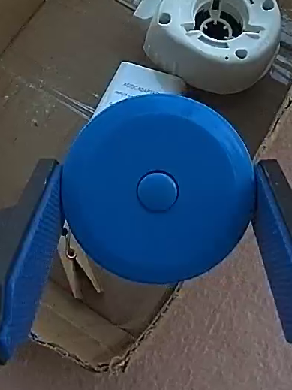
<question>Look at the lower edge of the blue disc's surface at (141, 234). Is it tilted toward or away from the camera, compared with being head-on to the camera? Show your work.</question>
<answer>Normal (right, down, forward): x=-0.06, y=0.13, z=-0.99
Result: away from the camera</answer>
